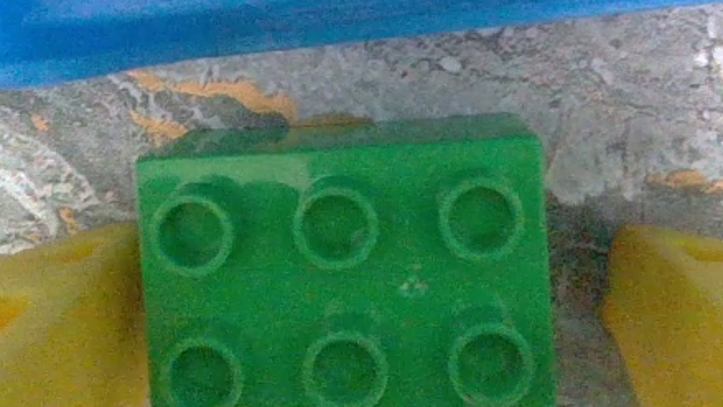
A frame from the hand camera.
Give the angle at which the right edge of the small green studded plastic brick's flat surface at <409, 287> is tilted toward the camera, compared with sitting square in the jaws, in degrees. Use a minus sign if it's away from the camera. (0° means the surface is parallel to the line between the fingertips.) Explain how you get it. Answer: Normal (right, down, forward): x=-0.06, y=0.24, z=-0.97
Line between the fingertips: x=1.00, y=0.00, z=-0.04
Result: 1
